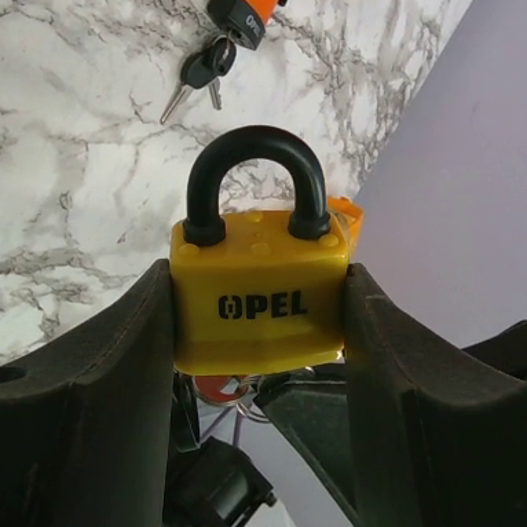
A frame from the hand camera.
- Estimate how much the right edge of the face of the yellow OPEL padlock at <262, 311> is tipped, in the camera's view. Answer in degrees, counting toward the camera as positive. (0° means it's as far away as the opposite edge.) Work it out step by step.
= Normal (right, down, forward): (0.08, 0.48, -0.87)
Result: -6
